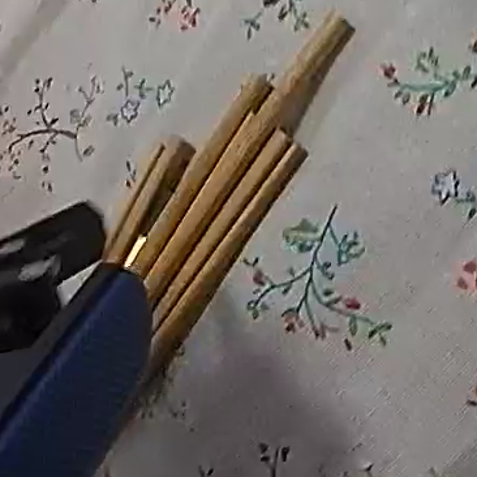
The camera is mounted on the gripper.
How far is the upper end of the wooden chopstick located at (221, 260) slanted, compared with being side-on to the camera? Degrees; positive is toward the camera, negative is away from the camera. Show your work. Ends: upper (300, 146); lower (144, 375)
Axis, lower to upper (right, down, forward): (0.56, -0.80, -0.21)
Result: 15
